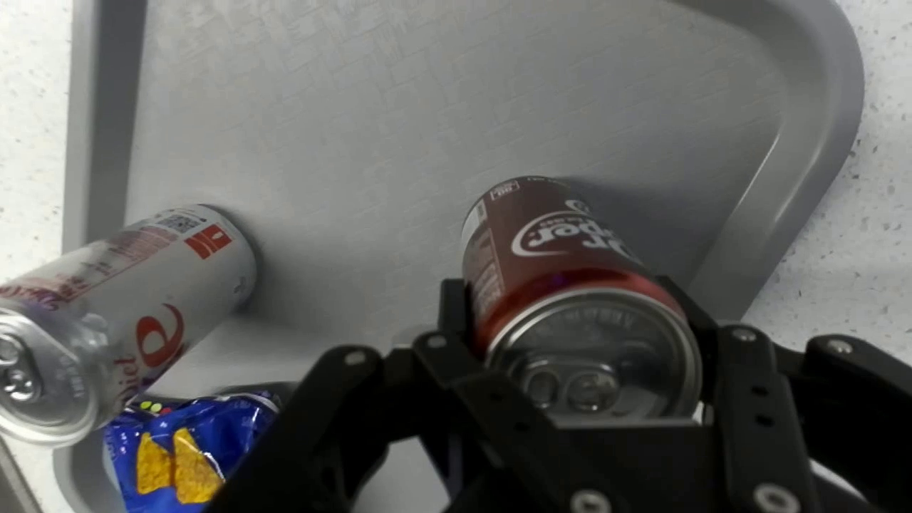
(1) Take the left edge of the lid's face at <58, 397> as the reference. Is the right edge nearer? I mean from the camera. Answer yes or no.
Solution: yes
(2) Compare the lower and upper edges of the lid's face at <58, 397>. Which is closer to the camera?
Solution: upper
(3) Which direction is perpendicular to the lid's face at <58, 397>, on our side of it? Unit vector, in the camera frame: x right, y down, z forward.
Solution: [-0.11, 0.39, -0.92]
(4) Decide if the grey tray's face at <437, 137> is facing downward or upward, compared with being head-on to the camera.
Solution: down
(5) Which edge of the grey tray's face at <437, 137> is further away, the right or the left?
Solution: left
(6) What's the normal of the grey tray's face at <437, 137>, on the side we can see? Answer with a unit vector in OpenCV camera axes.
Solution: [-0.13, 0.37, -0.92]
